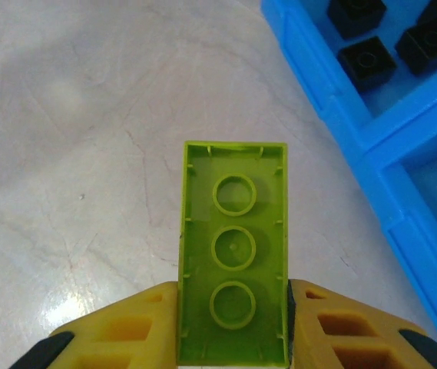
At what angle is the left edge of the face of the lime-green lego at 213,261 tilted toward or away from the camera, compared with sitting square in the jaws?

0 deg.

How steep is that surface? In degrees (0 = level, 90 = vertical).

7 deg.

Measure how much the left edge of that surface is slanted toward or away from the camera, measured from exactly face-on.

Away from the camera by 4 deg.

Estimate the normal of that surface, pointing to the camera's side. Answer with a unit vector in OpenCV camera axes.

[-0.06, -0.20, -0.98]

